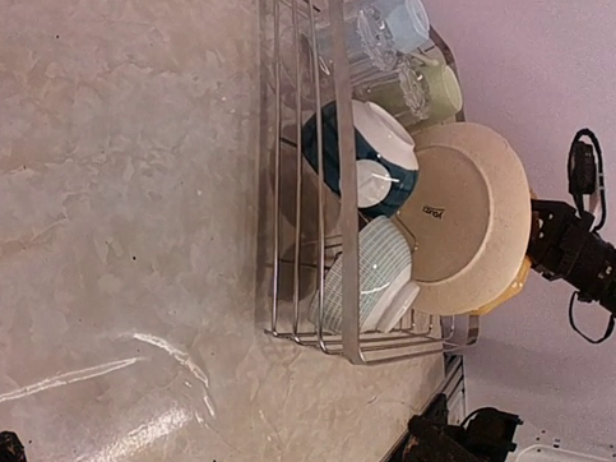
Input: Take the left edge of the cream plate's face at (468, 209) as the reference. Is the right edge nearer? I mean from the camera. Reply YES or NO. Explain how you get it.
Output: Normal (right, down, forward): (-0.73, -0.11, -0.67)
Result: YES
